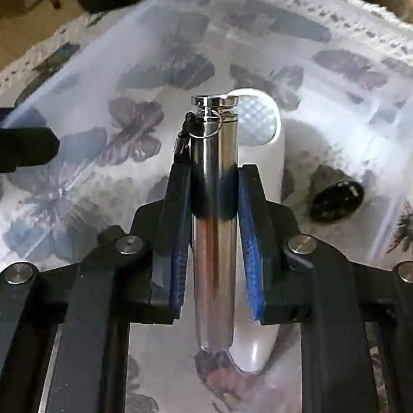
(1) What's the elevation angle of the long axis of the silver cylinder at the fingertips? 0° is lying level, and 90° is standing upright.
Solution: 37°
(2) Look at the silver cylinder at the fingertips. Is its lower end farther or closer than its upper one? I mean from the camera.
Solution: farther
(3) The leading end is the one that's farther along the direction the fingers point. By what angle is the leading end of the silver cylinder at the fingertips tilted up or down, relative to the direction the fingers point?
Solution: up by 72°
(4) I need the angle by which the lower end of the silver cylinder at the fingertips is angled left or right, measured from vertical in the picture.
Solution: right by 1°
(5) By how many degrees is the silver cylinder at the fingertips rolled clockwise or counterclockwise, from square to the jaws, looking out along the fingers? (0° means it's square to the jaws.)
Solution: counterclockwise by 1°
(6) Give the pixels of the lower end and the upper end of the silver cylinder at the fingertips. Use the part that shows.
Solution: x=215, y=351 and x=212, y=96
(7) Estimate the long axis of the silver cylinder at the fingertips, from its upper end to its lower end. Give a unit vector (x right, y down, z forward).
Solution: (0.02, 0.96, 0.27)
